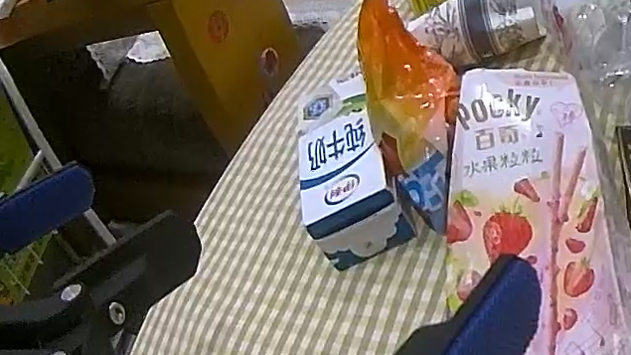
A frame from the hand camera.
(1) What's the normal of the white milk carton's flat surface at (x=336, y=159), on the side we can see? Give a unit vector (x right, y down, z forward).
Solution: x=-0.48, y=-0.66, z=-0.58
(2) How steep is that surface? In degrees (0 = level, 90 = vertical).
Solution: 1°.
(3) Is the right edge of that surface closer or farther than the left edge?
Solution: Closer.
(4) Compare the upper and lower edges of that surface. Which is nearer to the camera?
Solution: The lower edge.
